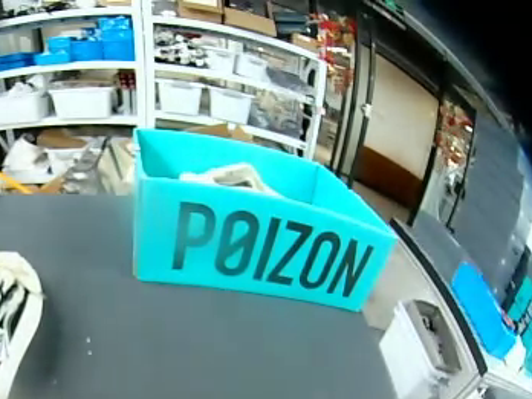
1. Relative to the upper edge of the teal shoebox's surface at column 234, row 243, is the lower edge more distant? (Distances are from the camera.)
yes
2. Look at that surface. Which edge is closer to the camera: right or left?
left
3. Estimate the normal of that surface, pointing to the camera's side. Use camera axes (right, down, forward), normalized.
x=0.29, y=0.40, z=-0.87
